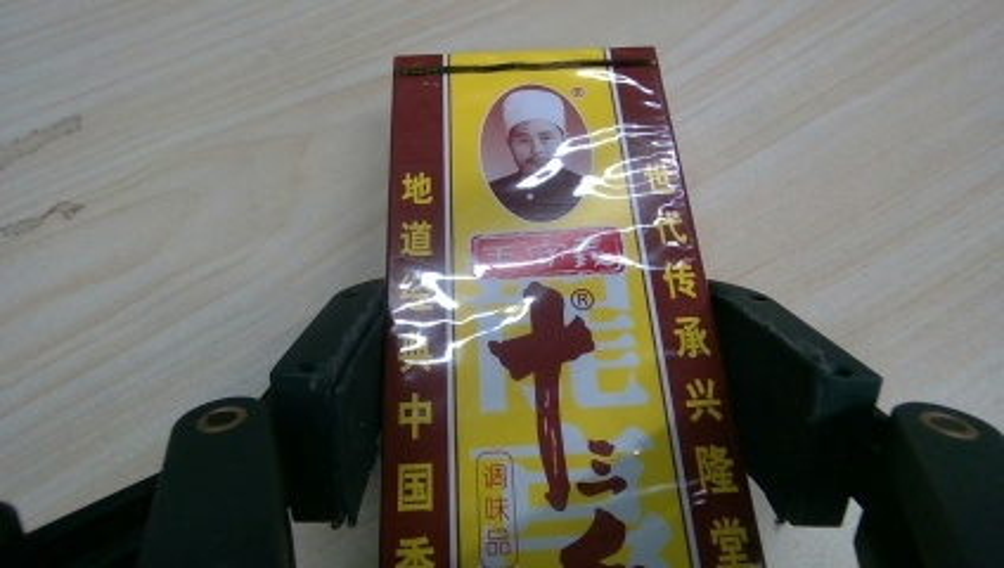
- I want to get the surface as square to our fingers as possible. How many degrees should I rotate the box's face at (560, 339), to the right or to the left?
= 0°
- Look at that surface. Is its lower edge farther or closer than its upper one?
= Closer
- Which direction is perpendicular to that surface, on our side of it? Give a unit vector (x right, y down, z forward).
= x=0.00, y=-0.33, z=-0.94
